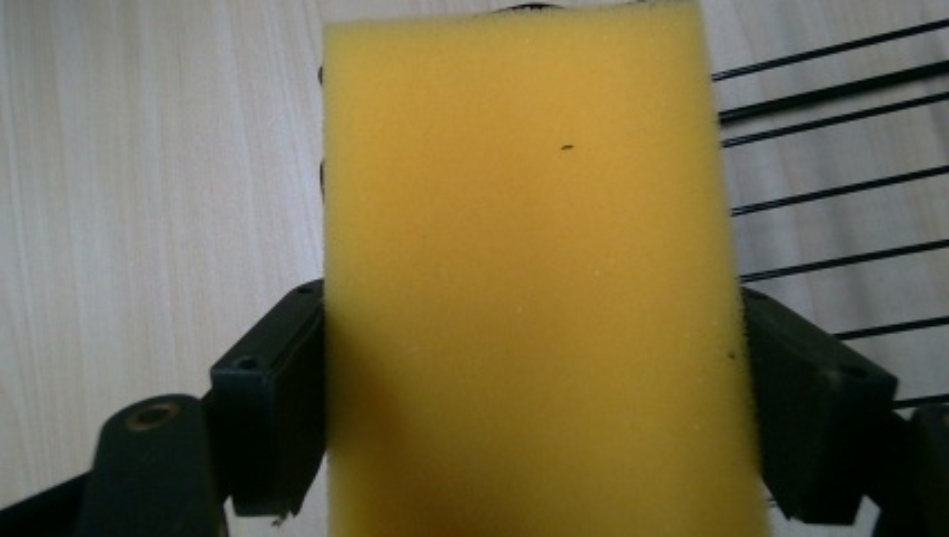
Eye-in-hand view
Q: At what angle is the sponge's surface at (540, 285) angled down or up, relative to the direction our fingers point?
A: 23° up
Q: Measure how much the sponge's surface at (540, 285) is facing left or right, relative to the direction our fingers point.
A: 3° left
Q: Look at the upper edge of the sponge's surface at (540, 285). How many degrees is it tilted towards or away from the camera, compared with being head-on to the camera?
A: 3° away
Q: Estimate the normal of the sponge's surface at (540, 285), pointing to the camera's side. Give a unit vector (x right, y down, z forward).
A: [-0.03, -0.09, -1.00]
